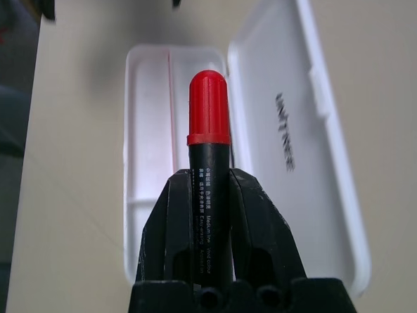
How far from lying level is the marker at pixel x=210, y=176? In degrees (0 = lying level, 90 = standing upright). 8°
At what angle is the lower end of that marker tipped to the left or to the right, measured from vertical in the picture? 0°
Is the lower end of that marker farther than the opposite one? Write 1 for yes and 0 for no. 0
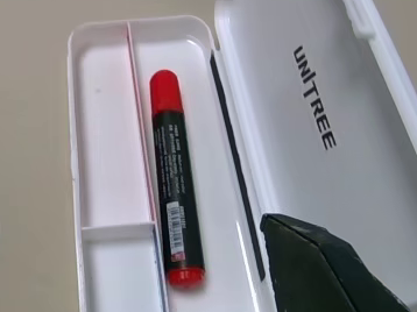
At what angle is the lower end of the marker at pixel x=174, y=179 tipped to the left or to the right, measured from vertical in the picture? 5° right
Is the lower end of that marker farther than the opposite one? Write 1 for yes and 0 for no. 0
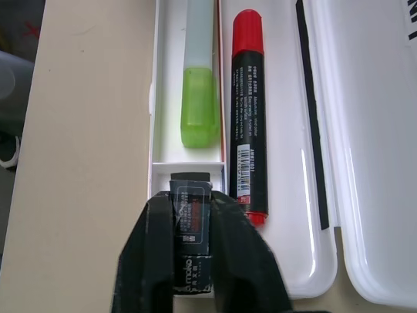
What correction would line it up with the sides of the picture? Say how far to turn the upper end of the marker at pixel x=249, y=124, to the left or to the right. Turn it 1° right
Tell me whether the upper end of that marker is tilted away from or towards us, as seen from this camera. Away
